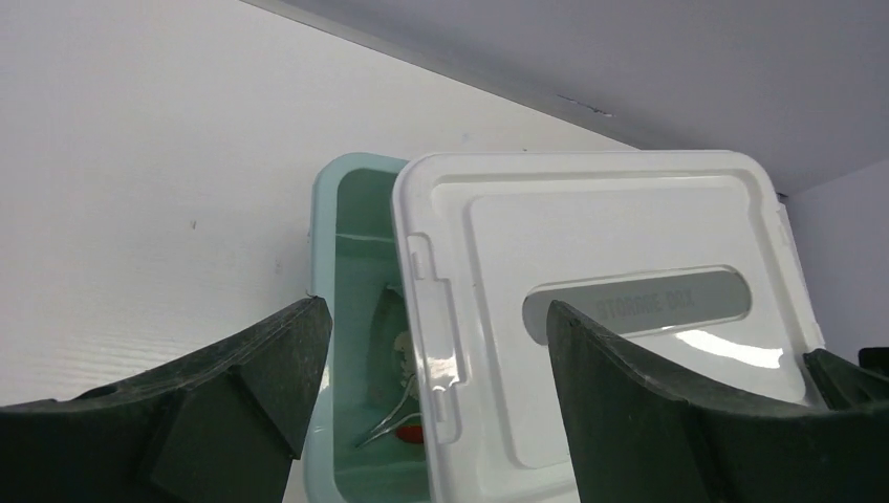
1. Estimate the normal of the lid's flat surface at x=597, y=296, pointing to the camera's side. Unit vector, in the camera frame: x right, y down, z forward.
[0.24, -0.29, -0.93]
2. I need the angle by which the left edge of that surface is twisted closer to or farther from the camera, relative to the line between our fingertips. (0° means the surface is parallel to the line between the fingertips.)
Closer to the camera by 16°.
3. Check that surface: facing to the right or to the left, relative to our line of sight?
To the right.
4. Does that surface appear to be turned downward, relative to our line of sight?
No.
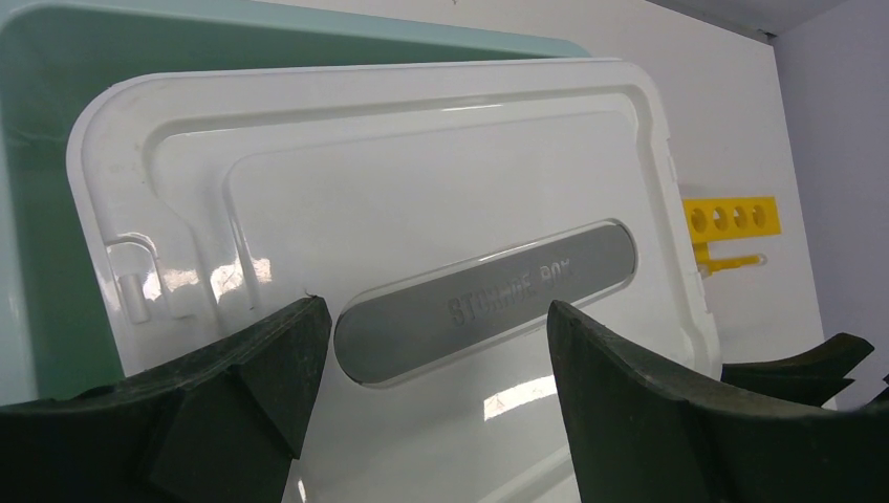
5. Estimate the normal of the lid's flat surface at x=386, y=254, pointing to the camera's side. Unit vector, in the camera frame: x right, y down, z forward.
[0.46, -0.13, -0.88]
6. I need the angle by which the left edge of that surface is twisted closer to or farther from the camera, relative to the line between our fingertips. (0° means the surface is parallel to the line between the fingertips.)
Closer to the camera by 29°.
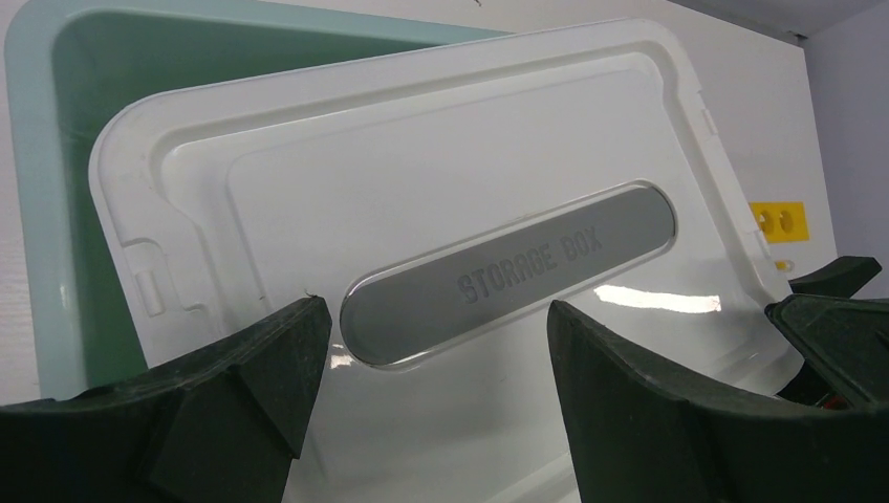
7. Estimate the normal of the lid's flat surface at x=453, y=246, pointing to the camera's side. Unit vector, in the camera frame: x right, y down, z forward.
[0.36, -0.15, -0.92]
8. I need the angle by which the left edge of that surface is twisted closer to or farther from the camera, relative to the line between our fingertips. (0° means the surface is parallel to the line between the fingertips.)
Closer to the camera by 22°.
